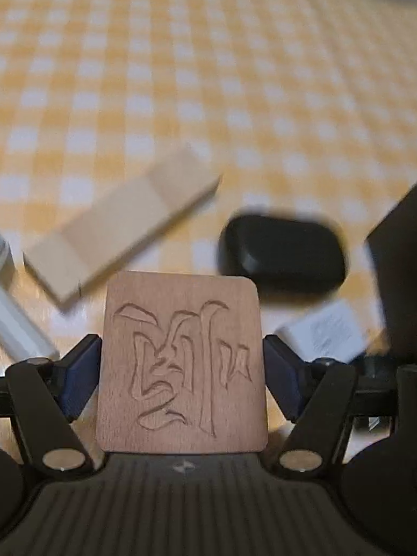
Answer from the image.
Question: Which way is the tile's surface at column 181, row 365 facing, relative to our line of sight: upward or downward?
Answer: upward

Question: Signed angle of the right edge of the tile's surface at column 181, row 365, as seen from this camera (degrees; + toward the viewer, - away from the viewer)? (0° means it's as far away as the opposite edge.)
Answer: -5

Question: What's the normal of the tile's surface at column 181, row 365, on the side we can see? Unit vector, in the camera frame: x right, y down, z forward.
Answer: x=0.14, y=-0.47, z=-0.87

